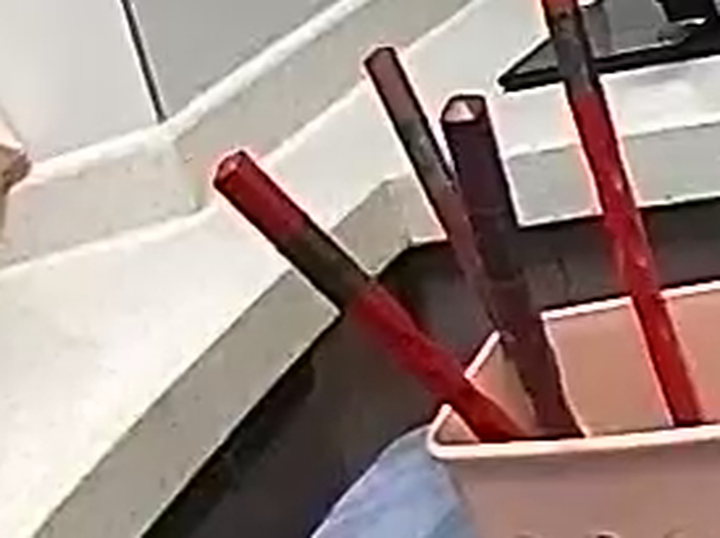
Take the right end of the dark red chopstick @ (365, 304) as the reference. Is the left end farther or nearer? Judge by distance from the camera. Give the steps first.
Ends: left (218, 160); right (517, 447)
Axis, right to left (right, down, forward): [-0.67, -0.62, -0.40]
Result: Nearer
